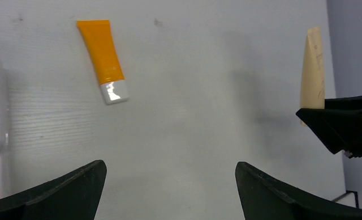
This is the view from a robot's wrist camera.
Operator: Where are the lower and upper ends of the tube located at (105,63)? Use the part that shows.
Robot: (119,102) and (91,18)
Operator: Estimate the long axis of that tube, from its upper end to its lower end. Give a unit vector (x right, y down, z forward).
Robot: [0.31, 0.95, -0.06]
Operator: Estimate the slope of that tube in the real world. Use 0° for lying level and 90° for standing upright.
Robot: 4°
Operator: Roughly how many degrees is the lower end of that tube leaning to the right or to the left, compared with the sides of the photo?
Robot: right by 18°
